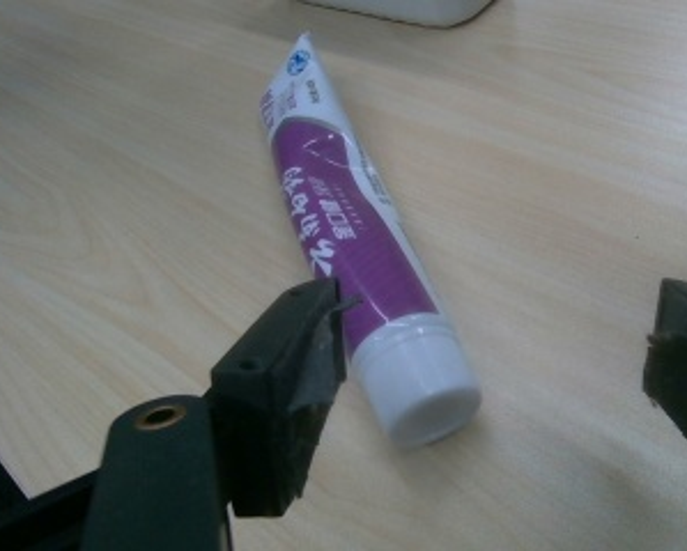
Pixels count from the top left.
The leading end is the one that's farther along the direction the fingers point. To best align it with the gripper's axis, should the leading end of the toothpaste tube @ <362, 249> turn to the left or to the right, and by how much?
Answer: Turn it right by 28 degrees
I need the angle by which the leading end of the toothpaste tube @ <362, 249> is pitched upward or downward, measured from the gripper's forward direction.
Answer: Up by 30 degrees
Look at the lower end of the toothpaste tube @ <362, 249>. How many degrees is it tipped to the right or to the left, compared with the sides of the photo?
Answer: Right by 26 degrees
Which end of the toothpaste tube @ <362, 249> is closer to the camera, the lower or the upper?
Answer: Lower
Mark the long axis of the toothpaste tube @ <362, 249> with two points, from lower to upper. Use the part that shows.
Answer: <450, 432> and <265, 48>
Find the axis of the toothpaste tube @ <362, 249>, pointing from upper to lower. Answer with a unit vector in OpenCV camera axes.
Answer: (0.28, 0.68, -0.68)
